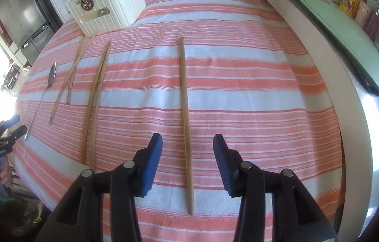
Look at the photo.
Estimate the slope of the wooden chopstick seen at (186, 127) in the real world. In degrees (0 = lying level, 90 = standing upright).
0 deg
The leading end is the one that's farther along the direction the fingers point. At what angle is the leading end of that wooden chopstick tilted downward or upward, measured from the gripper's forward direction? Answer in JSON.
{"direction": "up", "degrees": 45}
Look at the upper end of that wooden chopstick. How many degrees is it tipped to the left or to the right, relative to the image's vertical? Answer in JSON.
{"direction": "left", "degrees": 4}
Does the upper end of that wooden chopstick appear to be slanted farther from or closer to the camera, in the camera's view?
Farther
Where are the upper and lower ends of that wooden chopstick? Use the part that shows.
(181, 37) and (192, 215)
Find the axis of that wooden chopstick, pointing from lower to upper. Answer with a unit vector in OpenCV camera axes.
(-0.07, -0.93, 0.36)
